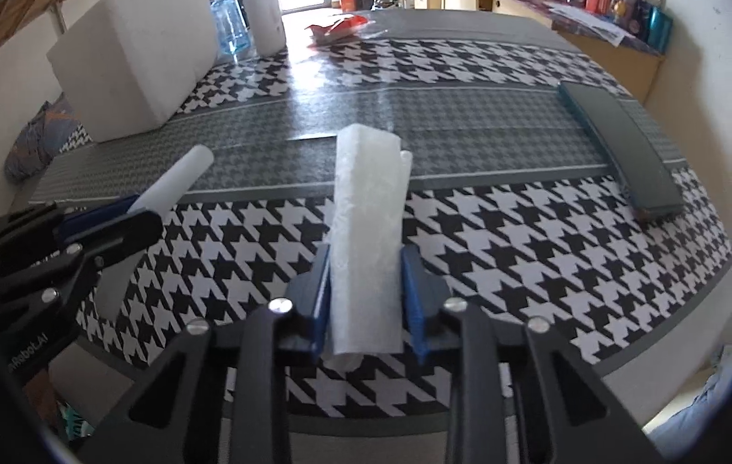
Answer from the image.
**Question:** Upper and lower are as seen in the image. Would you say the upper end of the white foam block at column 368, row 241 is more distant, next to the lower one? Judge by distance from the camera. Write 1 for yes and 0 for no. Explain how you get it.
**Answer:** Ends: upper column 374, row 124; lower column 362, row 356
Axis, lower to upper (right, down, forward): [0.05, -0.90, 0.44]
Result: 1

